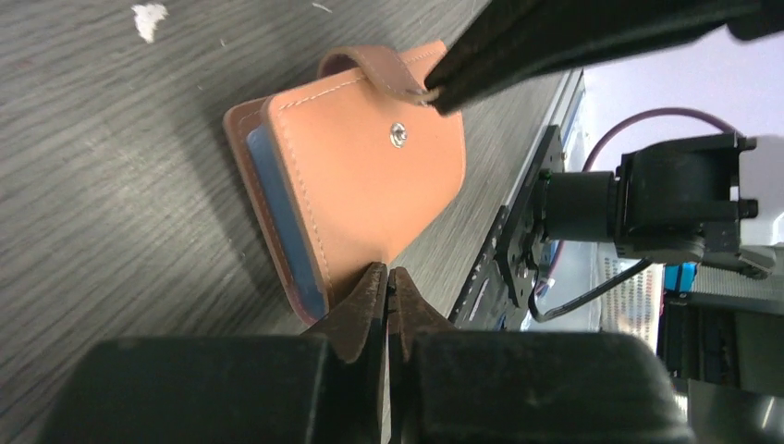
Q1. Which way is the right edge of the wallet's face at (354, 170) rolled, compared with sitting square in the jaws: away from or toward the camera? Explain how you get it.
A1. Normal (right, down, forward): [0.83, 0.07, -0.56]
Line between the fingertips: [1.00, 0.00, 0.00]
Result: Away from the camera

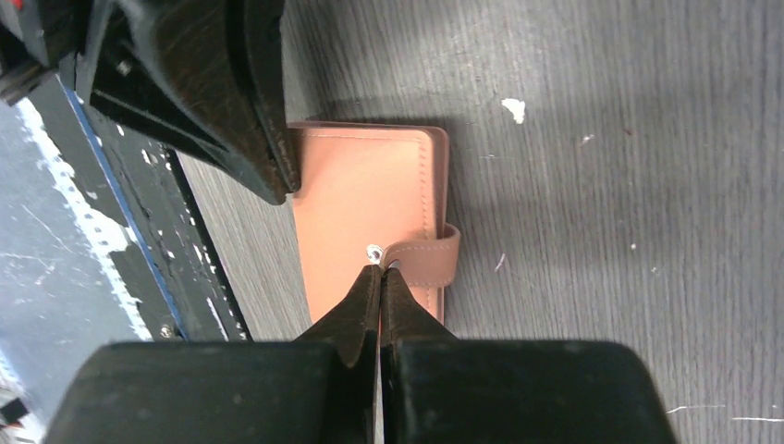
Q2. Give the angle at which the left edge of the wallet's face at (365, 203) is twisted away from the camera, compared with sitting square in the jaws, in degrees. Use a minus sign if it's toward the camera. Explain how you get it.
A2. Normal (right, down, forward): [-0.45, 0.38, -0.81]
Line between the fingertips: [1.00, 0.00, 0.02]
Result: 28

